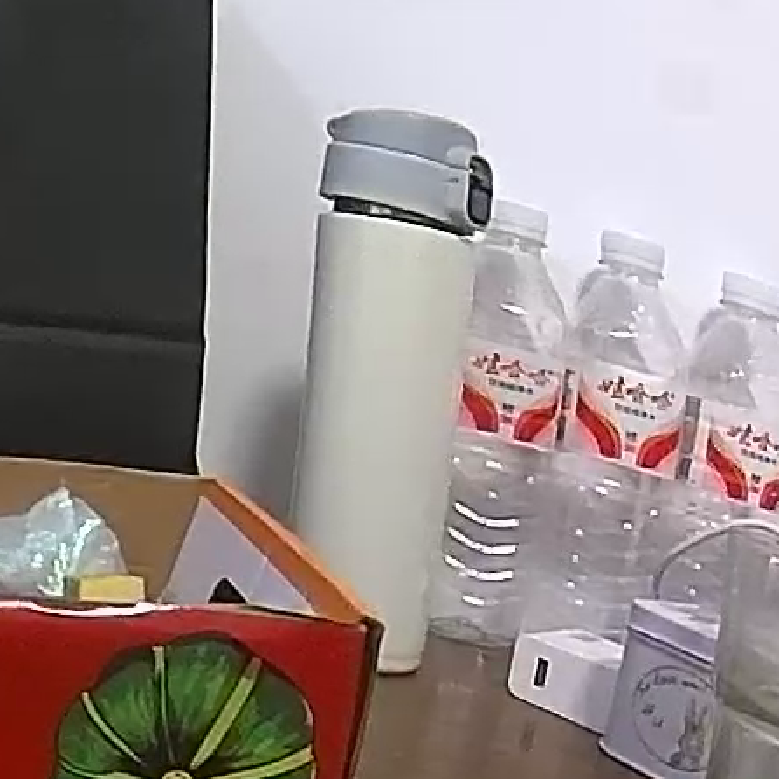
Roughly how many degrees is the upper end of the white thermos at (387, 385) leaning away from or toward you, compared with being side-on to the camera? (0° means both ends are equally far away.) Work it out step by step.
Ends: upper (404, 108); lower (352, 665)
Axis, lower to upper (right, down, forward): (0.15, -0.99, -0.03)
Result: 2 deg toward
